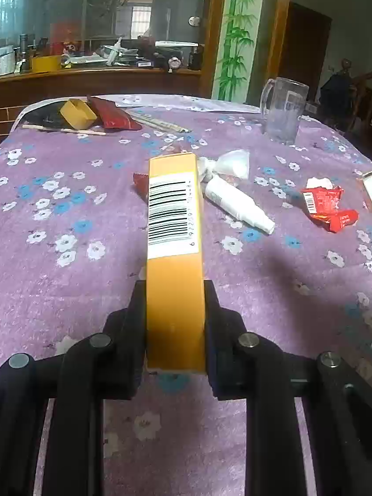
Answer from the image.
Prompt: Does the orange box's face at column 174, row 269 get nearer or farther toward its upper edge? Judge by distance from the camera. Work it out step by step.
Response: Normal (right, down, forward): [-0.21, -0.37, -0.91]
Result: farther

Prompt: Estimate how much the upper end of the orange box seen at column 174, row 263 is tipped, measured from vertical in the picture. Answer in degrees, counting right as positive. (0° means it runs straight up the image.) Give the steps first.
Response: Ends: upper column 174, row 153; lower column 175, row 372
Result: 0

